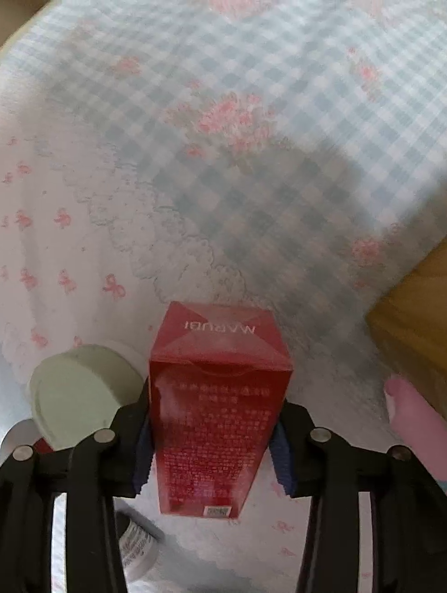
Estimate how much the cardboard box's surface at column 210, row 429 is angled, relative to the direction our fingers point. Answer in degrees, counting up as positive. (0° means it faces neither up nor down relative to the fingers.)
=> -5
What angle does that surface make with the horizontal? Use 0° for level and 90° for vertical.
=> 17°
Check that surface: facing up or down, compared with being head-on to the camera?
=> down
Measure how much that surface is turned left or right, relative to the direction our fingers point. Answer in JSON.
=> {"direction": "left", "degrees": 2}
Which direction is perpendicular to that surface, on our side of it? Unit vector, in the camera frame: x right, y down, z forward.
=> (0.01, 0.30, -0.95)
